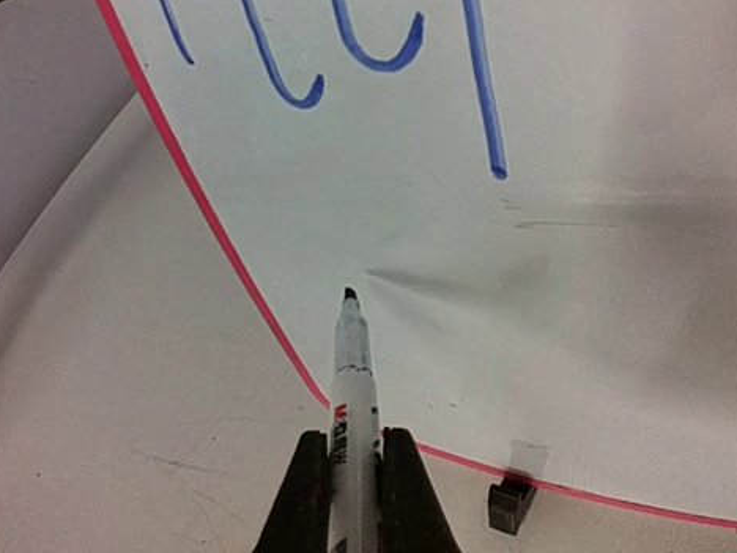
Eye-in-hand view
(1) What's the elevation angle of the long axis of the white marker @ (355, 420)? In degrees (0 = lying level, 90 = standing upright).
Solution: 32 deg
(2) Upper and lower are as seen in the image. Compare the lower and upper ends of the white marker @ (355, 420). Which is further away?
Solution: the upper end
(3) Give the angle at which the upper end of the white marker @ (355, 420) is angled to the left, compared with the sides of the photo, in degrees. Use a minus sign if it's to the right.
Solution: 1
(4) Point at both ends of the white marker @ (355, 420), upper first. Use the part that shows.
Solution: (352, 289) and (357, 552)
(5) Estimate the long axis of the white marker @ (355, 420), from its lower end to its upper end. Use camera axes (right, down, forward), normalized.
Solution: [-0.03, -0.46, 0.89]
